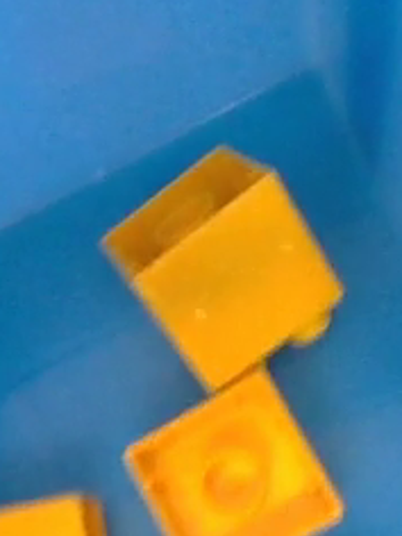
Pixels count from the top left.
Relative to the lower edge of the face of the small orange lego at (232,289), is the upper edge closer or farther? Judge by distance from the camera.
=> closer
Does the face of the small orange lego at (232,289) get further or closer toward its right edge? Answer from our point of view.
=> further
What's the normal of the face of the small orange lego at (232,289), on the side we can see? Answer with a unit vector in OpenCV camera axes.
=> x=0.20, y=0.18, z=-0.96
